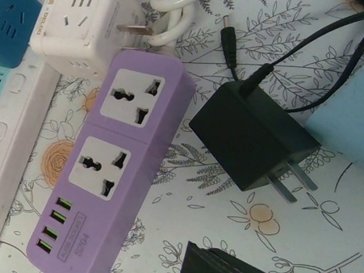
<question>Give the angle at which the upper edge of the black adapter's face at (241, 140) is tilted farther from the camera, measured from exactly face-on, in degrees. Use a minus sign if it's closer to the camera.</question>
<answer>-6</answer>
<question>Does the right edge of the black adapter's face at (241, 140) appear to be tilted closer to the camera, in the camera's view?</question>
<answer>yes</answer>
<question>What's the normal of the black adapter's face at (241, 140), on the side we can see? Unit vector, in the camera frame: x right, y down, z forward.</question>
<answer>[-0.63, 0.08, -0.77]</answer>
